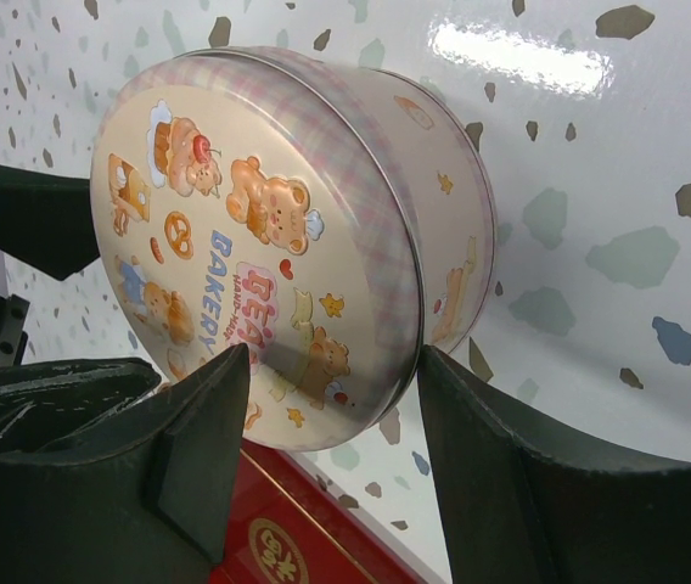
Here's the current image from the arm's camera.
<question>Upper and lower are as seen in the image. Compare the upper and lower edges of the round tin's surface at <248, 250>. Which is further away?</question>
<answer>The lower edge.</answer>
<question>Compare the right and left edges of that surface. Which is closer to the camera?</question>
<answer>The right edge.</answer>
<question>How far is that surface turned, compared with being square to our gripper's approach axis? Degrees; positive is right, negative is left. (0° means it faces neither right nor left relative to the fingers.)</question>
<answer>-35</answer>
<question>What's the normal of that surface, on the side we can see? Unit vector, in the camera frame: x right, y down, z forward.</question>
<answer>x=-0.54, y=0.38, z=-0.75</answer>
